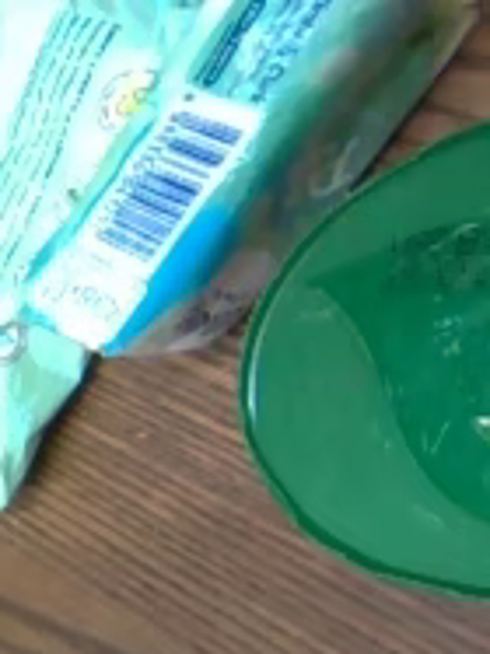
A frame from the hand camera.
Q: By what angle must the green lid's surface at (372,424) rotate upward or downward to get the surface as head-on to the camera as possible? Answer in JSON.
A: {"turn": "down", "degrees": 5}
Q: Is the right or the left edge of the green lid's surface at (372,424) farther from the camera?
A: left
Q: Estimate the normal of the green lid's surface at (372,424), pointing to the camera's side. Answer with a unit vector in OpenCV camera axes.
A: x=-0.37, y=-0.13, z=-0.92
